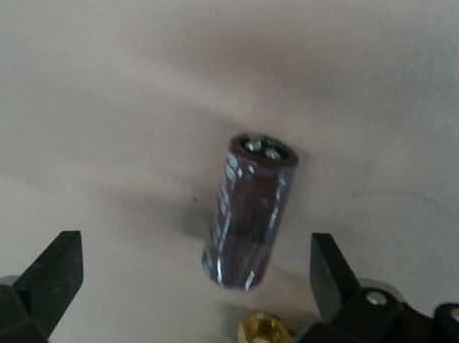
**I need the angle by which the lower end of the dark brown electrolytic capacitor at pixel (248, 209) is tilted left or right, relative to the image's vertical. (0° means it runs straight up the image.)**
14 degrees left

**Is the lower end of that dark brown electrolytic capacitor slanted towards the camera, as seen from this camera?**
No

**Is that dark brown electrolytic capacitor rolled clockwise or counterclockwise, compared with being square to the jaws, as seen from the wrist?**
Clockwise

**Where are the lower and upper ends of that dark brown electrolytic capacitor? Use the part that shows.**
(228, 287) and (266, 136)

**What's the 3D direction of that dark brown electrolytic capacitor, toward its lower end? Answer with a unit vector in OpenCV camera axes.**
[-0.21, 0.88, 0.43]

